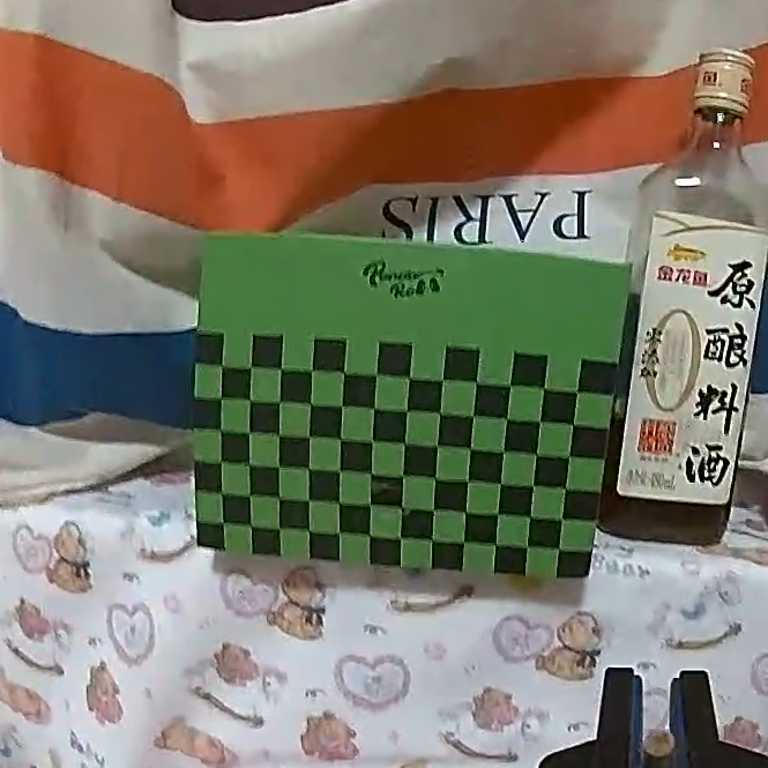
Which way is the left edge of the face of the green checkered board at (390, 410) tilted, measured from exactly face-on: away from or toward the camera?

away

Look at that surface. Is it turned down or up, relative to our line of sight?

down

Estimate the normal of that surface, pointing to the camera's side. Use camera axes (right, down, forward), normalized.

(-0.15, 0.14, -0.98)

